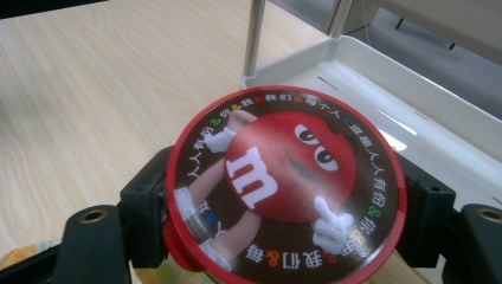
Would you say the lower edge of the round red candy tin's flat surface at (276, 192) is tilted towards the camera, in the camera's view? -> Yes
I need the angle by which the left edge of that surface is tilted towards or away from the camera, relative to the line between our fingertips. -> 1 degree towards
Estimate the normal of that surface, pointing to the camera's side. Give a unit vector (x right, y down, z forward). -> [0.03, -0.54, -0.84]
